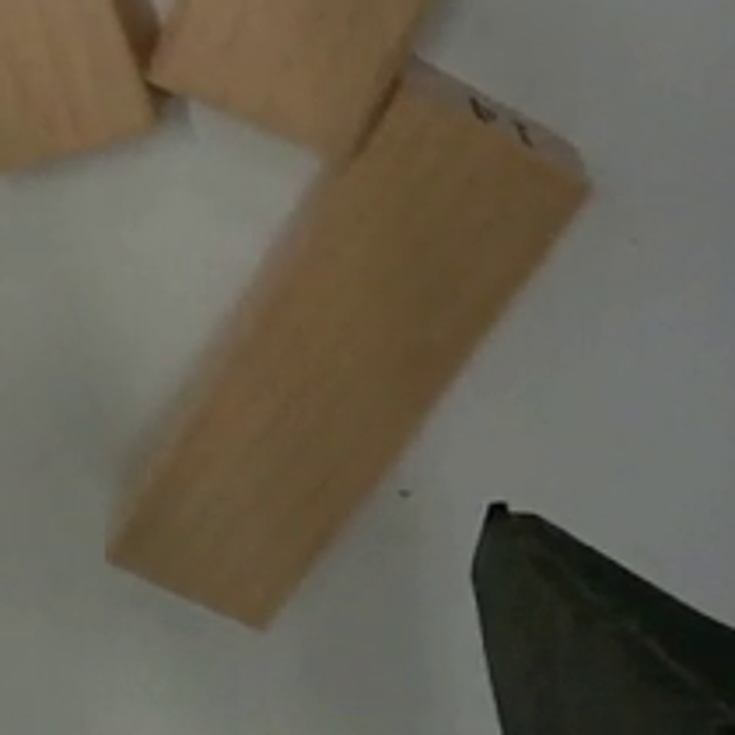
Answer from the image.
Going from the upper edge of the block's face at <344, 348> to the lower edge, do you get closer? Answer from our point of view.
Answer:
No
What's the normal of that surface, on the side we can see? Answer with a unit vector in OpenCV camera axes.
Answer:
(0.00, 0.50, -0.87)
